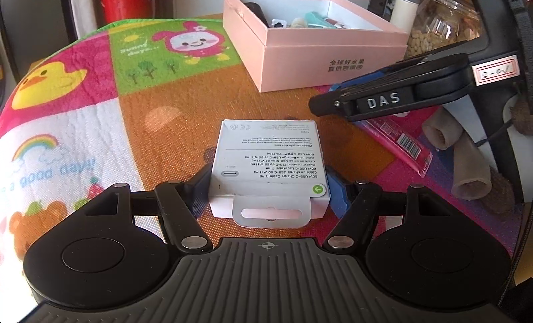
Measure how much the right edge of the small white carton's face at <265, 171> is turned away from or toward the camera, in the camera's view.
Toward by 3 degrees.
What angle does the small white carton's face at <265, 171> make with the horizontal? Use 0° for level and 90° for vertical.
9 degrees.
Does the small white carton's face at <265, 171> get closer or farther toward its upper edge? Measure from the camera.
Farther.
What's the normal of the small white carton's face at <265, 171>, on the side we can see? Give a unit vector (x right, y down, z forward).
[-0.04, -0.64, -0.77]
